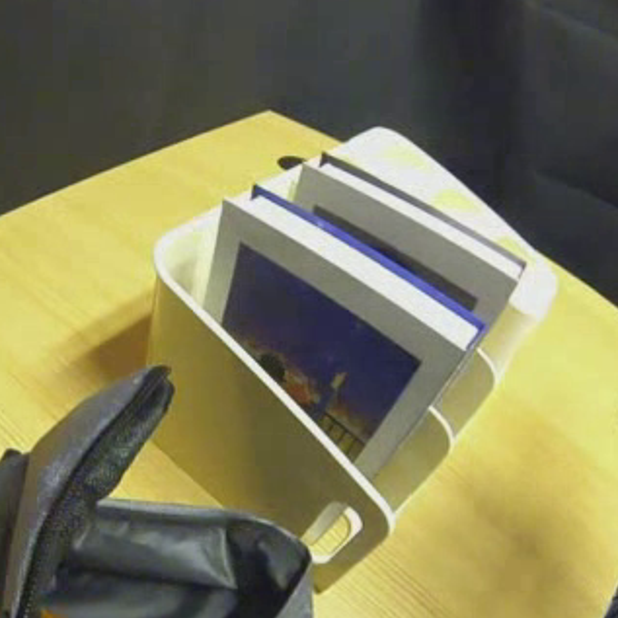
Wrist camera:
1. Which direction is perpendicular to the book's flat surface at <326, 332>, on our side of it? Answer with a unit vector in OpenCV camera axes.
[-0.58, 0.38, -0.72]
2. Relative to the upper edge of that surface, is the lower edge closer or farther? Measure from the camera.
Farther
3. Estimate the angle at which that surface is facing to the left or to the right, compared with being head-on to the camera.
38 degrees to the left
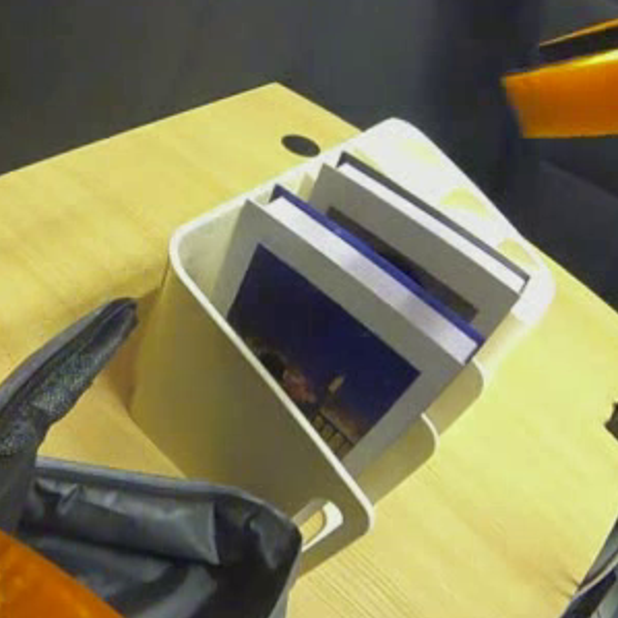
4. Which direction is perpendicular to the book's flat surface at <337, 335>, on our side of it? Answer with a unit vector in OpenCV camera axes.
[-0.60, 0.37, -0.71]
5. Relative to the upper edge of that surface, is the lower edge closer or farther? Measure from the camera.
Farther
